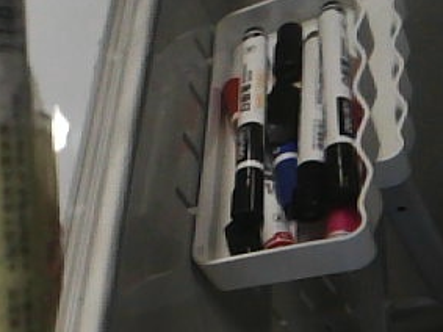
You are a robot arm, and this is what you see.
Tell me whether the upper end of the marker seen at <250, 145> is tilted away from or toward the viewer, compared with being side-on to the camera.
away
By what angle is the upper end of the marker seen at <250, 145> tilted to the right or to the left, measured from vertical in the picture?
right by 3°
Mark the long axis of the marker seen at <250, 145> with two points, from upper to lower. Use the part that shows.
<256, 29> and <244, 254>
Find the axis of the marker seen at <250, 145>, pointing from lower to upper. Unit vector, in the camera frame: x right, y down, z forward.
(0.03, -0.74, 0.68)
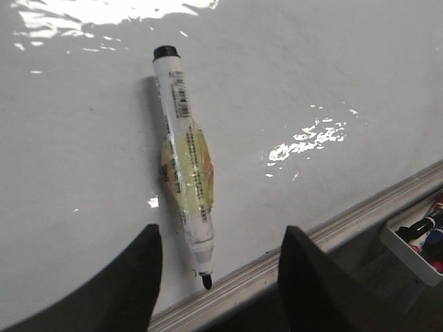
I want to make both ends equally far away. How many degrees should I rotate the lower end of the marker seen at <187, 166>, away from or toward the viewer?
turn it away from the viewer by 3°
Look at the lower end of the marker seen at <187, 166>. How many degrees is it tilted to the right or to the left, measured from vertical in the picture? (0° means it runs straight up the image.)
right by 11°
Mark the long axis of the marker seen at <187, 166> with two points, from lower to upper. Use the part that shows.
<210, 288> and <164, 45>
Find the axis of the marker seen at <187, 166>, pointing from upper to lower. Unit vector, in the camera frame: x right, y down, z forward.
(0.19, 0.98, -0.02)
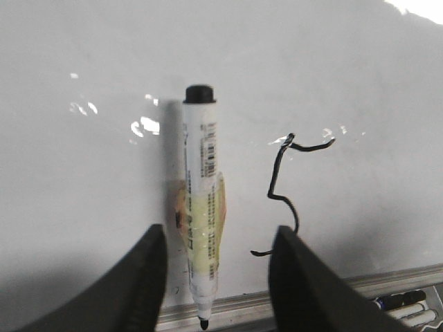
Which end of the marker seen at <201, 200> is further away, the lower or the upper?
lower
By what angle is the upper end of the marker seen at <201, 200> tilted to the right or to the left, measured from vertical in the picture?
left by 1°
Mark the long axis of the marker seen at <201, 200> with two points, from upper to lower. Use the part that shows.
<199, 85> and <203, 329>
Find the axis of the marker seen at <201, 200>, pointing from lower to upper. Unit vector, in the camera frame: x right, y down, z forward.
(0.00, -0.93, -0.36)
